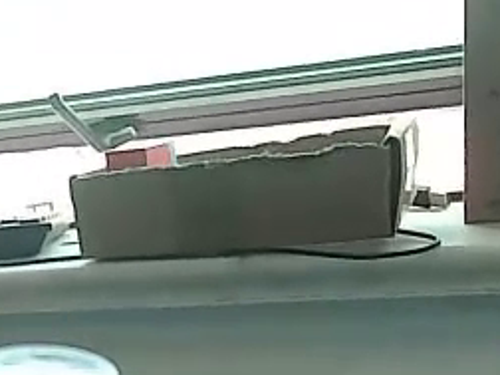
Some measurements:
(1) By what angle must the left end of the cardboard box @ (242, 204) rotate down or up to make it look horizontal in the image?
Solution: turn it up by 8 degrees
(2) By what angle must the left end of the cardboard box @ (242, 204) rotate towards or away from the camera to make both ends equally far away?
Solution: turn it towards the camera by 11 degrees
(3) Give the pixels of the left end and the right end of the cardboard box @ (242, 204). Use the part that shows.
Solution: (77, 227) and (421, 178)
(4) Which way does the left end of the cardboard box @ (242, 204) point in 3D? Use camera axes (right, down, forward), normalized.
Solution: [-0.98, 0.13, 0.17]
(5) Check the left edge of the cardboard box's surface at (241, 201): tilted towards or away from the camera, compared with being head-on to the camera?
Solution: away from the camera
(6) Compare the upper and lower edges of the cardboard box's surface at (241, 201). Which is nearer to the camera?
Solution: the upper edge
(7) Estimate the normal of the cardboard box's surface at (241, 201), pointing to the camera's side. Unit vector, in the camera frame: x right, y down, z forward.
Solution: [-0.16, 0.14, -0.98]
